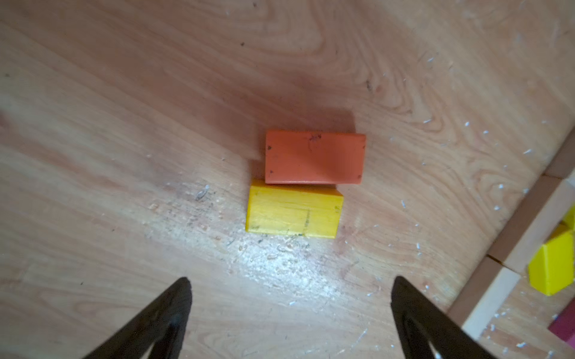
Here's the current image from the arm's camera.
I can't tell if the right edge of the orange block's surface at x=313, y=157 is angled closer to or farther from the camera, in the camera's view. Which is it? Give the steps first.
Normal (right, down, forward): (0.13, 0.27, -0.95)
Result: Farther.

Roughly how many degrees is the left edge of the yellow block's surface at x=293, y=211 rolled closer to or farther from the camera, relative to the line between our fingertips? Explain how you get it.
Normal (right, down, forward): (0.14, 0.23, -0.96)
Line between the fingertips: (1.00, 0.00, -0.02)
Result: Closer by 9°.

